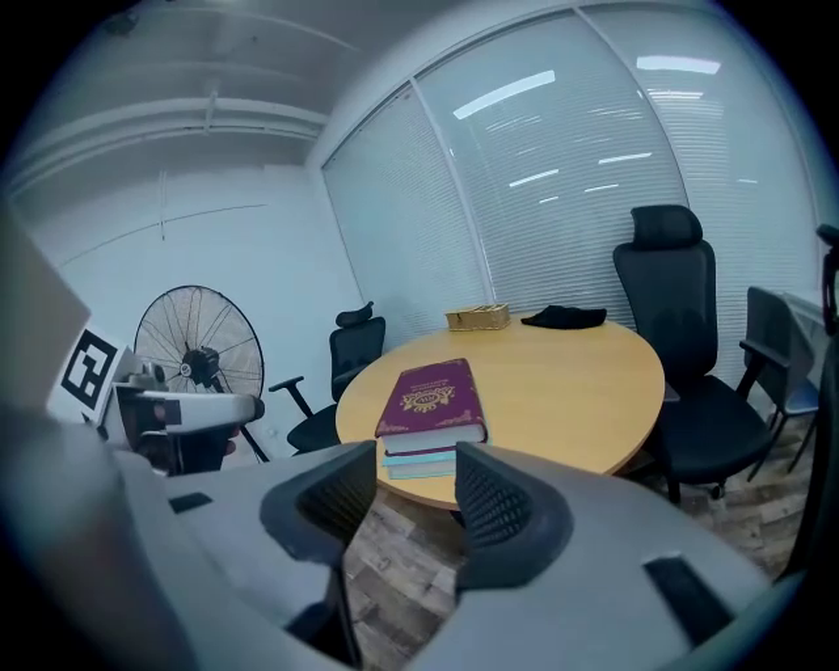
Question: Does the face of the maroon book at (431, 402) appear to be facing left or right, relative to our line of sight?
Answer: Left

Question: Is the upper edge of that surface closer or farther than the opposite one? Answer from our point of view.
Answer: Farther

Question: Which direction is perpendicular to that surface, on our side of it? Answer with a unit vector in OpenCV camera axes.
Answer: x=-0.27, y=-0.93, z=-0.24

